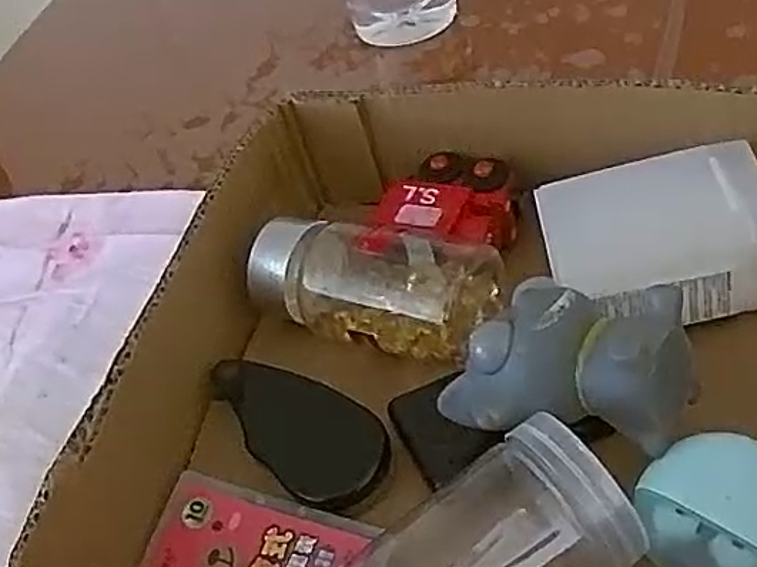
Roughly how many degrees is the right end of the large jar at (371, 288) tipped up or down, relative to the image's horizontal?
16 degrees down
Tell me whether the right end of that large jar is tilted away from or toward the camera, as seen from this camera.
toward
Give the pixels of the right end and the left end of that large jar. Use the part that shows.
(494, 324) and (249, 252)
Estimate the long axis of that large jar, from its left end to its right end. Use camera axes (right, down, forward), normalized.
(0.89, 0.26, -0.38)
